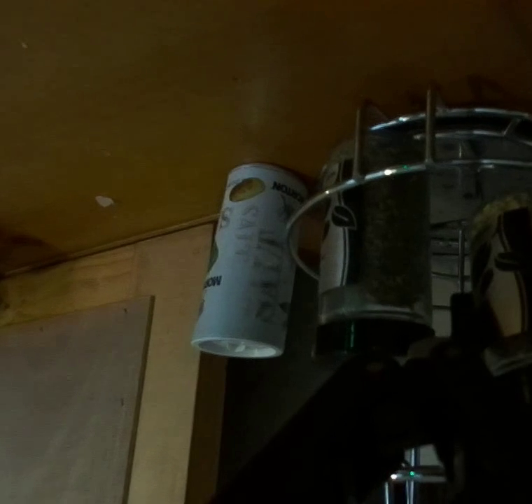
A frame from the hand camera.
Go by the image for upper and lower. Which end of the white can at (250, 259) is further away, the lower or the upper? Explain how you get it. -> Ends: upper (260, 163); lower (241, 357)
Axis, lower to upper (right, down, forward): (0.08, -0.93, 0.35)
Result: upper
